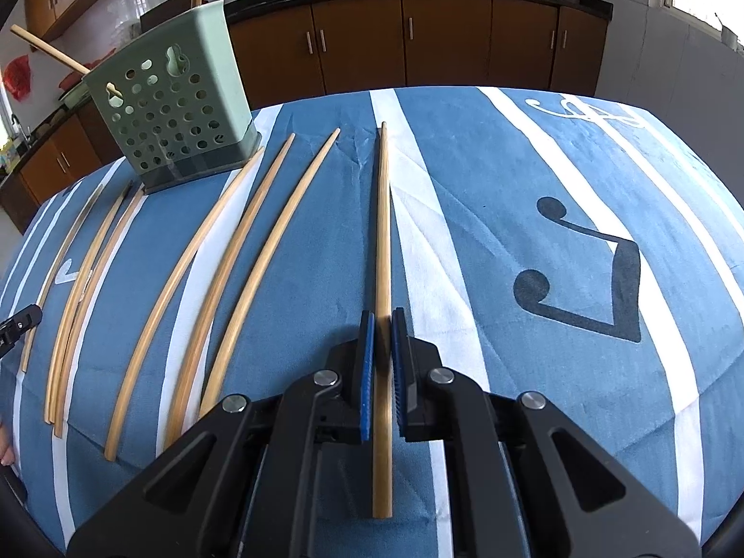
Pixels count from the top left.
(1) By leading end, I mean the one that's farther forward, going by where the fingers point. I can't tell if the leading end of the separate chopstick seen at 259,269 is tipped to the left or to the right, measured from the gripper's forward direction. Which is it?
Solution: right
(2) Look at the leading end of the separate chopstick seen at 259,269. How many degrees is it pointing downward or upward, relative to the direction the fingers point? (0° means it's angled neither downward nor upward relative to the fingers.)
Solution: up by 36 degrees
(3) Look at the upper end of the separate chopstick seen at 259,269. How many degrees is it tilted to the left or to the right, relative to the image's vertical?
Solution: right by 25 degrees
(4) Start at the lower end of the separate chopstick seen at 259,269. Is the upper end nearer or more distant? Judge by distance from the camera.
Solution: more distant
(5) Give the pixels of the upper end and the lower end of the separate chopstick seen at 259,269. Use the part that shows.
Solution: 336,128 and 202,417
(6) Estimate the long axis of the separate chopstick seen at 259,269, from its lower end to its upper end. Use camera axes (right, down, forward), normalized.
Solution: (0.19, -0.83, 0.52)
